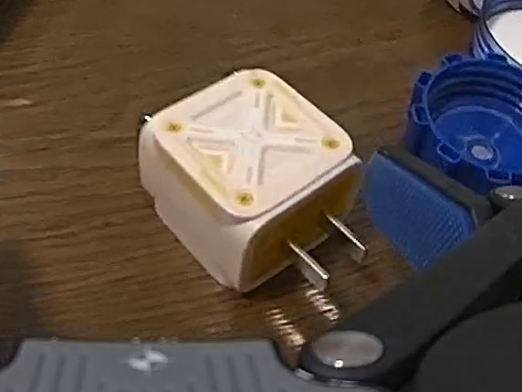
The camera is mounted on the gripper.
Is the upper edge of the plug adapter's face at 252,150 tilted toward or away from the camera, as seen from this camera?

Away from the camera.

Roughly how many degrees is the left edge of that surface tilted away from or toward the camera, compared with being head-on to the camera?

Toward the camera by 6°.

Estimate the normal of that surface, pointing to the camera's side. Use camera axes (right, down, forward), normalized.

x=0.09, y=-0.62, z=-0.78

